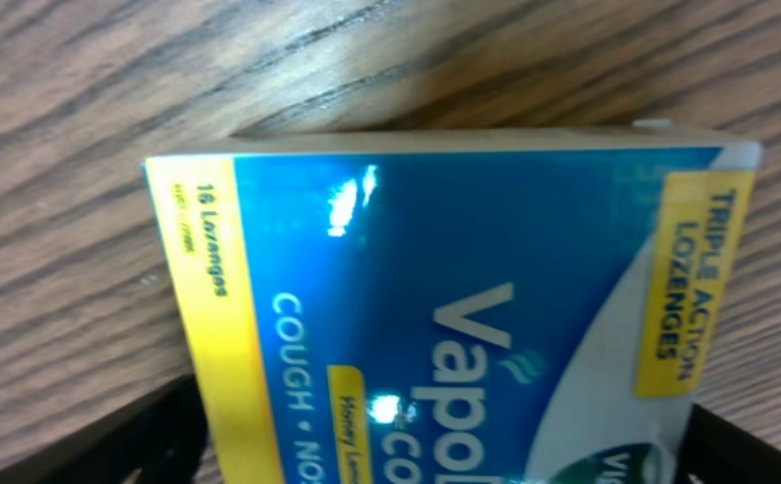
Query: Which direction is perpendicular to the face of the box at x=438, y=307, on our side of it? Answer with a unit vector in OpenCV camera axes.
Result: (-0.12, 0.36, -0.93)
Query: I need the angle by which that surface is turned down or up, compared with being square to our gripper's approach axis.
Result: 3° up
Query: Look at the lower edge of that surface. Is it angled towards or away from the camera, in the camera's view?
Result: away from the camera
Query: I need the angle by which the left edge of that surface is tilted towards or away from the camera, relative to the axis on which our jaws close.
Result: 4° away from the camera
